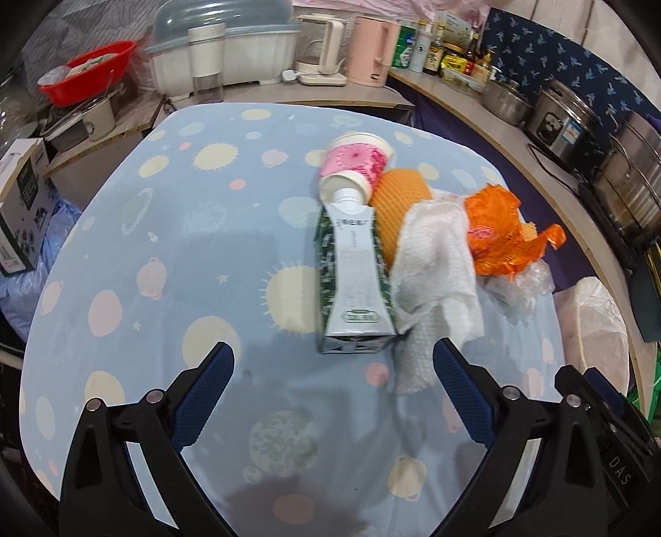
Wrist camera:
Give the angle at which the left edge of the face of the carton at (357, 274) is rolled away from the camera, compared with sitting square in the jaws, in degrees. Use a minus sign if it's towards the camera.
-5
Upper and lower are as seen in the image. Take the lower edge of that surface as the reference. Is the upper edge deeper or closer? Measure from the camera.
Deeper.
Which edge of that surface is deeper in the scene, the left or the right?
Right.
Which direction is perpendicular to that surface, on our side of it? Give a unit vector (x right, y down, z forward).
x=0.10, y=-0.54, z=-0.84
